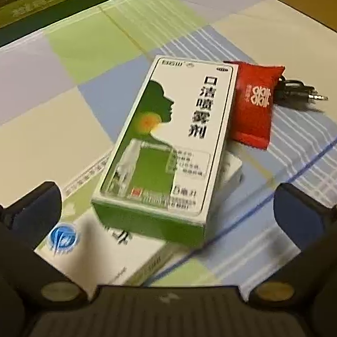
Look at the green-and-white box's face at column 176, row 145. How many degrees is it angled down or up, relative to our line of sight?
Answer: 38 degrees up
